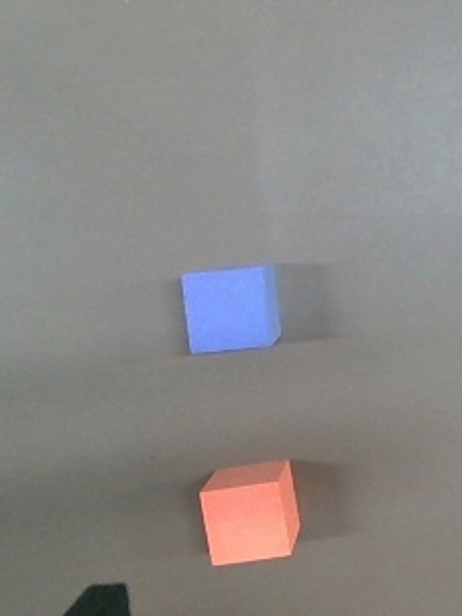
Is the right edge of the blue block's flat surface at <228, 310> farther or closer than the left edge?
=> Closer
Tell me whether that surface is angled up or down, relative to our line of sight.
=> Down
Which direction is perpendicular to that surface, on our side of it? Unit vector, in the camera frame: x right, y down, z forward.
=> [-0.23, 0.14, -0.96]
